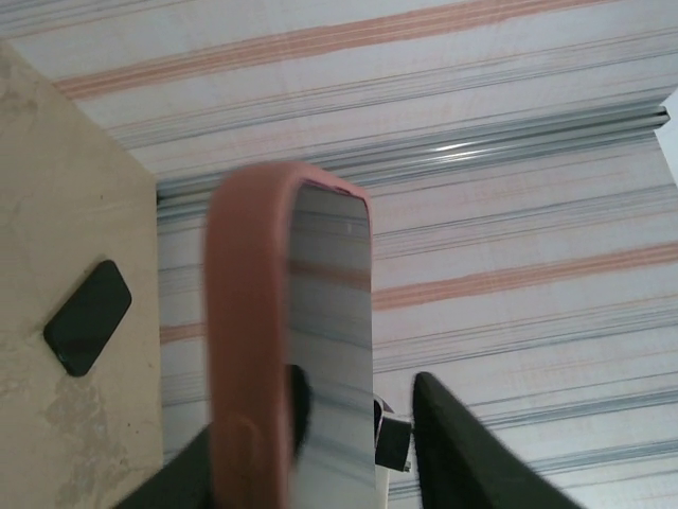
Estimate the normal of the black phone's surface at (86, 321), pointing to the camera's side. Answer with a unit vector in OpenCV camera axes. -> x=0.98, y=-0.18, z=-0.07
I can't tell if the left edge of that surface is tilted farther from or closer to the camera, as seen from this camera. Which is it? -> closer to the camera
